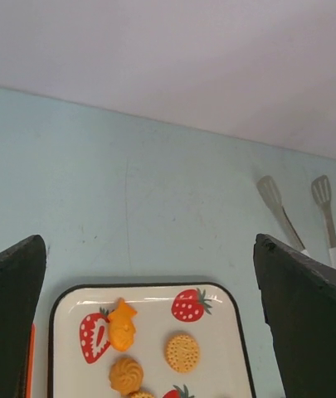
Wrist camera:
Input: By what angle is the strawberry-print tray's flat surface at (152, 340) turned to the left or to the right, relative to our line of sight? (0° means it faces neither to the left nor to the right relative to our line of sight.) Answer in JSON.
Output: {"direction": "right", "degrees": 20}
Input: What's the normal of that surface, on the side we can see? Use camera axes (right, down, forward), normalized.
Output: [0.38, -0.44, -0.81]
